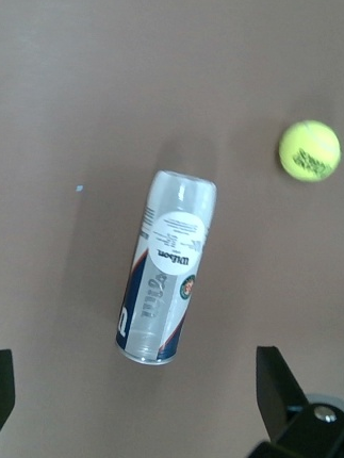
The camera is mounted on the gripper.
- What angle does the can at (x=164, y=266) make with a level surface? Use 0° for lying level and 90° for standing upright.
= 1°
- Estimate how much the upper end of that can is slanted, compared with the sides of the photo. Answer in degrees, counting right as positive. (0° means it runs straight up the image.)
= 13
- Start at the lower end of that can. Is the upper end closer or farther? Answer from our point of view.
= Closer
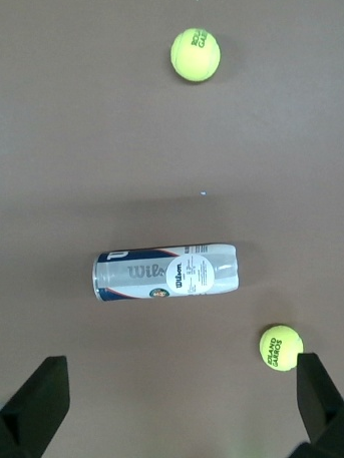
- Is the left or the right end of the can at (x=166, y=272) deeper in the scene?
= Left
